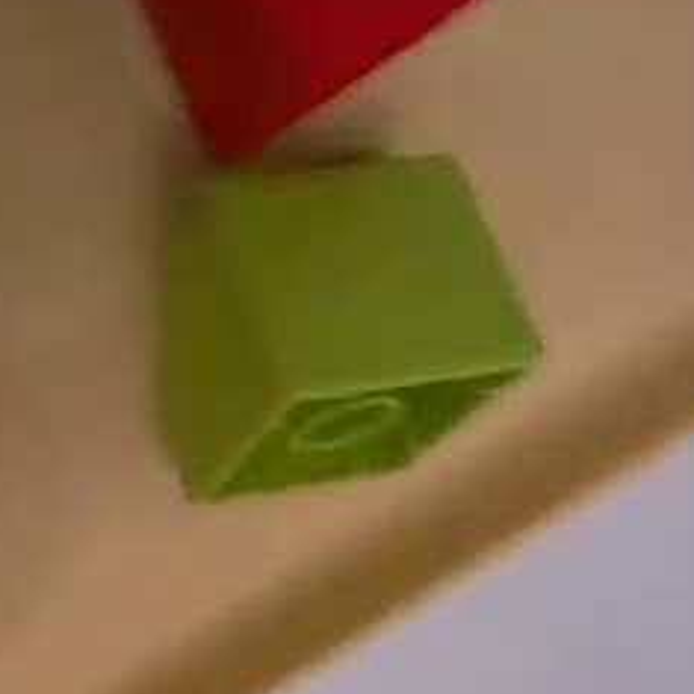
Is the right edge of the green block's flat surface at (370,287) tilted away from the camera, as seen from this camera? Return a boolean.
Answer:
True
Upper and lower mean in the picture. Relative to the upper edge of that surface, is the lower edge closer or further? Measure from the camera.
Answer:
Closer
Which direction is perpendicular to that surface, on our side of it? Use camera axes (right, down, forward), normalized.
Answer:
[0.41, -0.50, -0.76]
